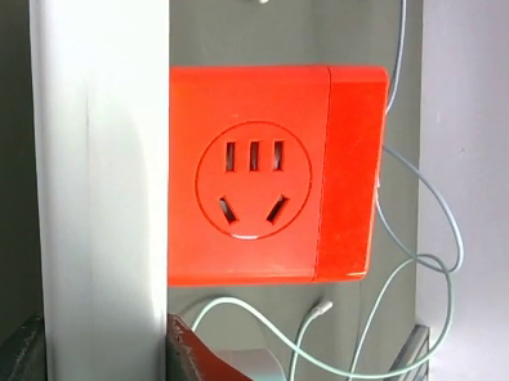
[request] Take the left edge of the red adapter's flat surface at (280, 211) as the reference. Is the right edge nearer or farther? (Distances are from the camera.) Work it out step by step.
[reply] Normal (right, down, forward): x=0.31, y=0.10, z=-0.94
Result: Farther.
